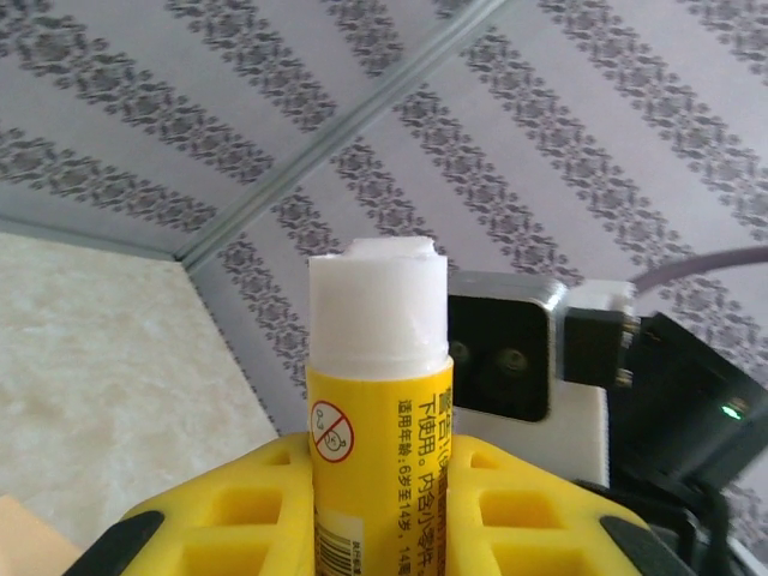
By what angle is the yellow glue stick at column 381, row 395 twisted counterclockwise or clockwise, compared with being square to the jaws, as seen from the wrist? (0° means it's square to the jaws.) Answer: 1° CCW
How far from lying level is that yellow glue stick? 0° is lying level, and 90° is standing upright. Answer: 36°
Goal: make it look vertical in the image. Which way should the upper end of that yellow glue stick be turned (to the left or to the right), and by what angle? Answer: turn it 1° right
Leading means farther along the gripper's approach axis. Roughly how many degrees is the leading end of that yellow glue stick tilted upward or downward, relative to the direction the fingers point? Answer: 66° up
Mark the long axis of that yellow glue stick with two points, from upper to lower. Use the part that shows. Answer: column 379, row 237 and column 383, row 575
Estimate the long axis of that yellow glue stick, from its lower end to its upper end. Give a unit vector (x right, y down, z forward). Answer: (-0.01, -1.00, -0.03)
